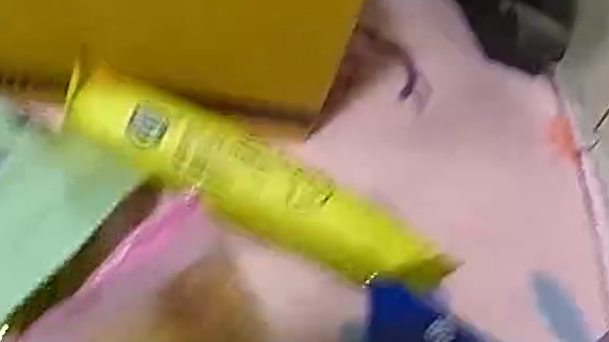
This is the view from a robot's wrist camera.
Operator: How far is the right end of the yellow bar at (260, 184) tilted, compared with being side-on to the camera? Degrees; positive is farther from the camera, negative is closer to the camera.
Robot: 1
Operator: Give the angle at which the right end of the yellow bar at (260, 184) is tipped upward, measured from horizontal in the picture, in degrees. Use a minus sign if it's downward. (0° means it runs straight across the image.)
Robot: -29
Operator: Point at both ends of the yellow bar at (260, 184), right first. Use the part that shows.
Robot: (441, 297) and (65, 91)
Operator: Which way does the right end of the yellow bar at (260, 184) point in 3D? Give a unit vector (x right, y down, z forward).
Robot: [0.89, 0.44, 0.06]
